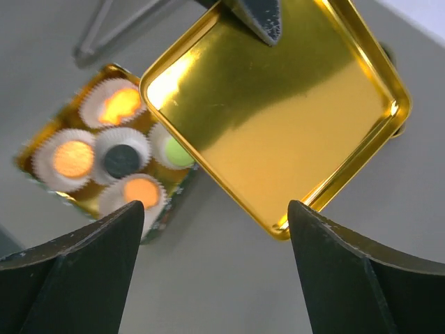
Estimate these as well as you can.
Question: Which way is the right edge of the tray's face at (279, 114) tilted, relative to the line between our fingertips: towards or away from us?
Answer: away from us

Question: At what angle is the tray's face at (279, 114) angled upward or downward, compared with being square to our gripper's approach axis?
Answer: upward by 44°

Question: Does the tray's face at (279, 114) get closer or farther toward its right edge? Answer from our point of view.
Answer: farther

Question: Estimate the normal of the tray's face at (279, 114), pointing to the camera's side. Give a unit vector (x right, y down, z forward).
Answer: x=0.20, y=0.09, z=-0.98

